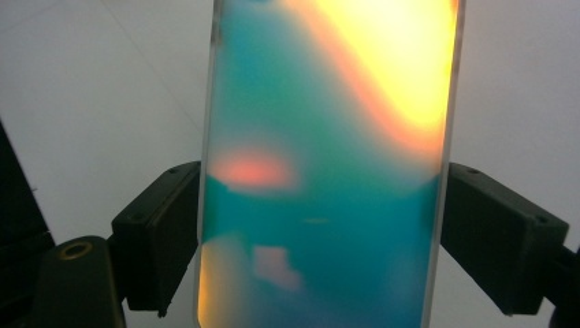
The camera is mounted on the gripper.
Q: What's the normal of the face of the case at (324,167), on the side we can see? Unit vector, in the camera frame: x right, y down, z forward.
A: (-0.02, 0.09, -1.00)
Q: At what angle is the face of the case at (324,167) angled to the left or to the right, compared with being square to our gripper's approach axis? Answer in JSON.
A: {"direction": "left", "degrees": 2}
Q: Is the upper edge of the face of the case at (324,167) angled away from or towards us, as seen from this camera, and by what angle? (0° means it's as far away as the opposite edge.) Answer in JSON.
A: {"direction": "towards", "degrees": 6}
